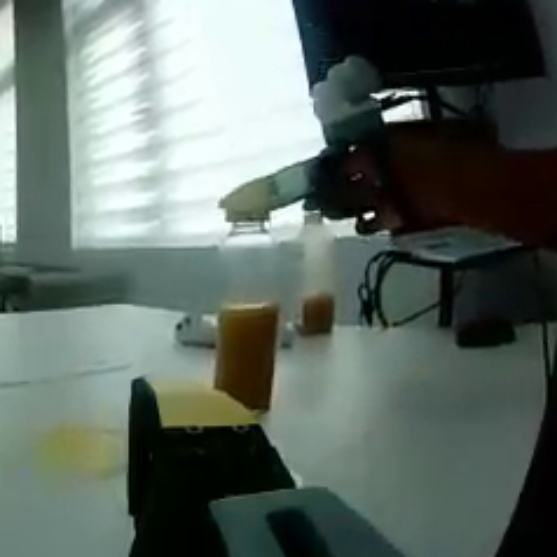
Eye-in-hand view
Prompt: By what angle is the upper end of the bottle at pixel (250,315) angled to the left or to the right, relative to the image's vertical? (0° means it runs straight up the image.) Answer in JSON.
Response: {"direction": "right", "degrees": 3}

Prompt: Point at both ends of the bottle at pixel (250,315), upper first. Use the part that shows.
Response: (251,219) and (241,411)

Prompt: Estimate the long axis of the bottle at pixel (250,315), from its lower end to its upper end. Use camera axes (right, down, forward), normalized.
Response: x=-0.01, y=-1.00, z=-0.02

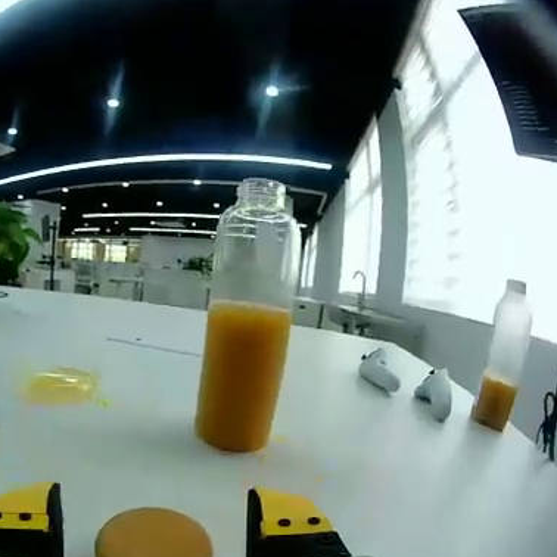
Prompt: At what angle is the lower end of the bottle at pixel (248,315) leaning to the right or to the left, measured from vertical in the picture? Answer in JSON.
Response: {"direction": "left", "degrees": 7}

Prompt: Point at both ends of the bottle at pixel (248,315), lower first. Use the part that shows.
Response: (226,450) and (260,179)

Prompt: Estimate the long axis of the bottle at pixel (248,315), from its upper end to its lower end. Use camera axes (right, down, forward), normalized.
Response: x=-0.12, y=0.99, z=-0.03

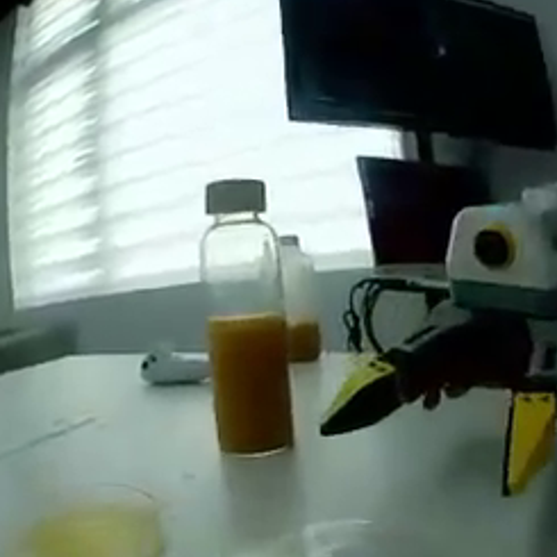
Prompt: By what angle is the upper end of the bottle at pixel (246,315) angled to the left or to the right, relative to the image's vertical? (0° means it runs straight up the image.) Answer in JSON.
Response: {"direction": "left", "degrees": 4}

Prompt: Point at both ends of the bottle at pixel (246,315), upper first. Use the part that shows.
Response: (238,179) and (256,452)

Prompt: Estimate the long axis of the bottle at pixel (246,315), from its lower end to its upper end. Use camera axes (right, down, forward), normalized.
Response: x=-0.06, y=-1.00, z=0.04

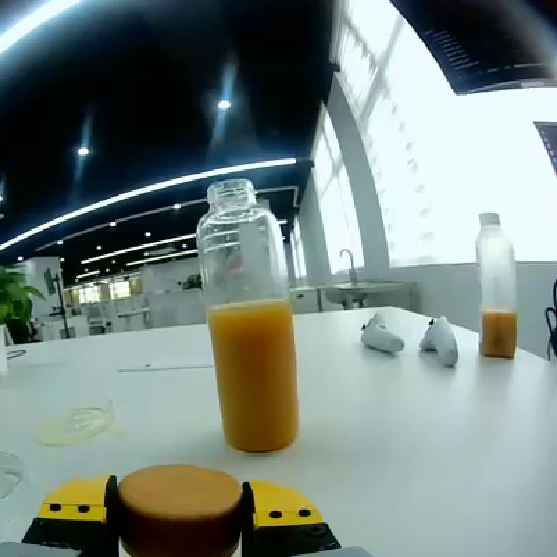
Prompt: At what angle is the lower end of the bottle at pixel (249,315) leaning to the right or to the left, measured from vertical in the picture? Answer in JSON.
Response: {"direction": "right", "degrees": 6}

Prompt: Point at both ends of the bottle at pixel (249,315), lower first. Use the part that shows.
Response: (258,451) and (230,179)

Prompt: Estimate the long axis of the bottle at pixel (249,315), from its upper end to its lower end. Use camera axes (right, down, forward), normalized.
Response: x=0.11, y=0.99, z=-0.05

